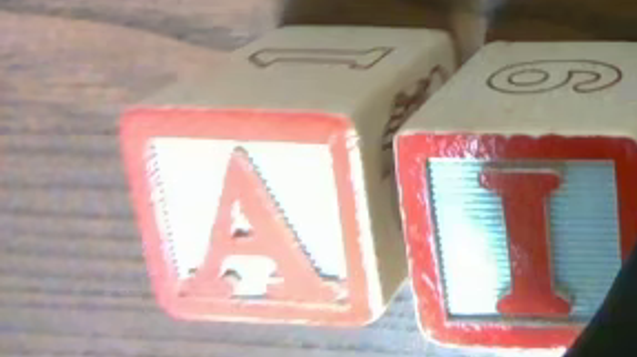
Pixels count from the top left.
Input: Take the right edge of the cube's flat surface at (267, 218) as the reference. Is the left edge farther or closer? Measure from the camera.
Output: farther
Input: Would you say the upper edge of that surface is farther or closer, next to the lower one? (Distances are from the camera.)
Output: closer
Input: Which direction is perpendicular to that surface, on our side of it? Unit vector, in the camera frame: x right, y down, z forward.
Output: x=-0.48, y=0.46, z=-0.74
